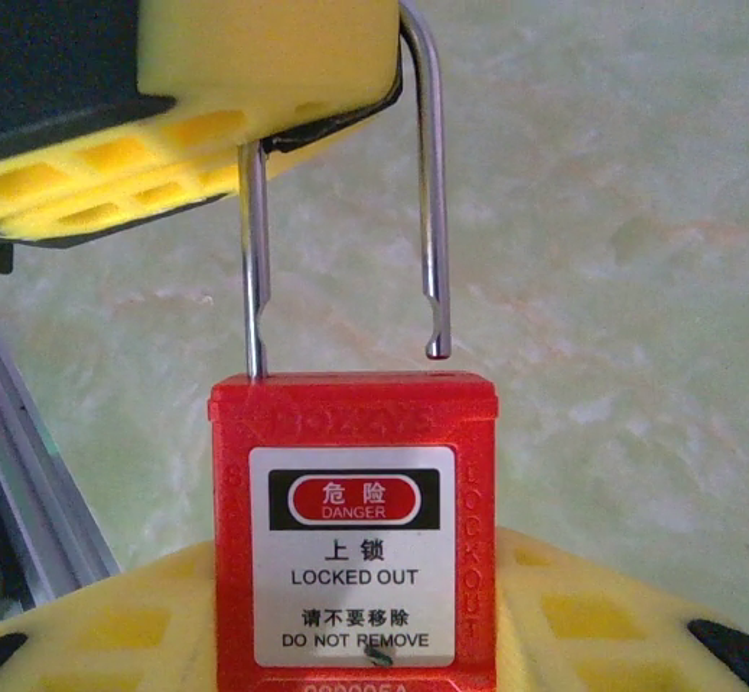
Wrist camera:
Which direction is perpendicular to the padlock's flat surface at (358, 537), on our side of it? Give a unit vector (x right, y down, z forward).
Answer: (0.02, -0.04, -1.00)
